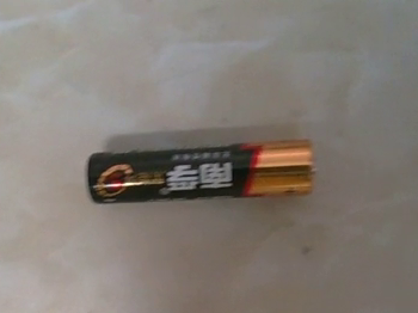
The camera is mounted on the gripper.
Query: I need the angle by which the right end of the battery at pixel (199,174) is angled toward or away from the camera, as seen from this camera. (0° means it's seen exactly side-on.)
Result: 4 deg toward.
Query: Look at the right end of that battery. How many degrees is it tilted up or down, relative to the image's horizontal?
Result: 4 deg up.
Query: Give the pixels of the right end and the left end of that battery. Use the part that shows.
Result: (313,166) and (88,182)
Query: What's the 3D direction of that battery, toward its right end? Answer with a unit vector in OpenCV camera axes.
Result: (1.00, -0.07, -0.05)
